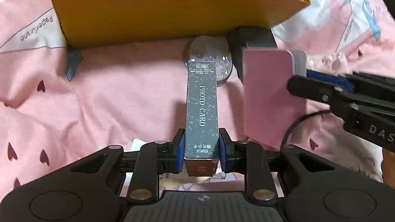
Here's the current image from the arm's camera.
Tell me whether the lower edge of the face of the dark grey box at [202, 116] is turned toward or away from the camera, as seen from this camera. toward
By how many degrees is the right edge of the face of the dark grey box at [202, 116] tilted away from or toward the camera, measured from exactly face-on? 0 deg
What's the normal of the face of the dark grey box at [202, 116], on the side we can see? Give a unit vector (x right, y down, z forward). x=-0.02, y=-0.49, z=-0.87
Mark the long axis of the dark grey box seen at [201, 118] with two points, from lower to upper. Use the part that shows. [200, 176] and [203, 61]
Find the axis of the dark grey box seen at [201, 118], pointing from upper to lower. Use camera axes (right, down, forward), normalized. x=-0.03, y=0.87, z=-0.49
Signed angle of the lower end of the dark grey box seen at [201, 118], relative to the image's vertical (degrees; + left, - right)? 1
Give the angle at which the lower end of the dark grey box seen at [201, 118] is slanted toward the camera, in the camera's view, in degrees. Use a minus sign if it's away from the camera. 29
